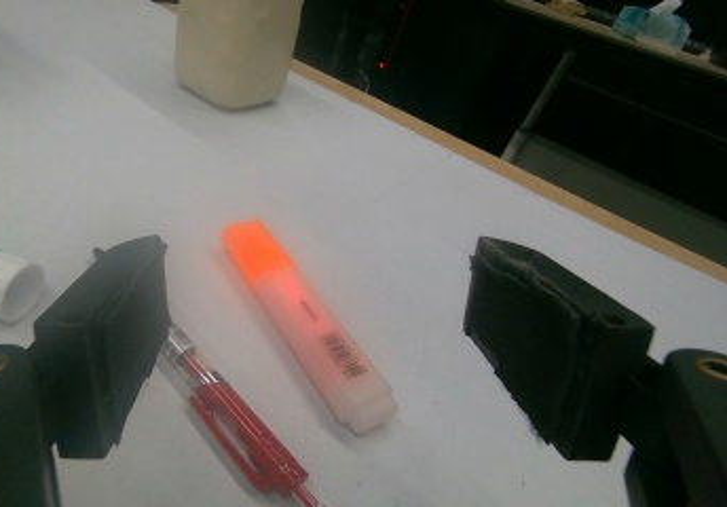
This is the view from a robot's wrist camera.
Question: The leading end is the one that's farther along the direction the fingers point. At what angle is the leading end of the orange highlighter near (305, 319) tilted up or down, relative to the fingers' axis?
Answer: 29 degrees up

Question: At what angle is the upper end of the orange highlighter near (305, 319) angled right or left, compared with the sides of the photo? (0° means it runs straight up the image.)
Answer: 35 degrees left

